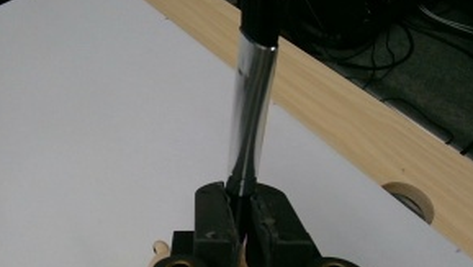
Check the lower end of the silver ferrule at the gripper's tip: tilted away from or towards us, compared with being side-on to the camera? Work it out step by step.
Ends: lower column 241, row 196; upper column 259, row 34
Axis, upper to lower (right, down, forward): [-0.07, 0.86, 0.51]
Result: away
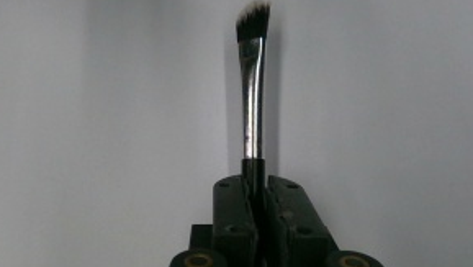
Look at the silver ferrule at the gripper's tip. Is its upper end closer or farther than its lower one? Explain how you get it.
Ends: upper column 252, row 38; lower column 252, row 158
Axis, lower to upper (right, down, forward): [0.00, -0.99, 0.14]
Result: farther
